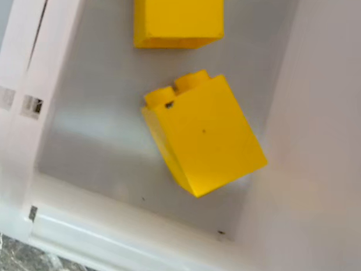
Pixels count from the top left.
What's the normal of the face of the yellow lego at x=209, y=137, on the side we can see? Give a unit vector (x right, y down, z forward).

(0.25, 0.06, -0.97)

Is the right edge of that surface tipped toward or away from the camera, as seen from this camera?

away

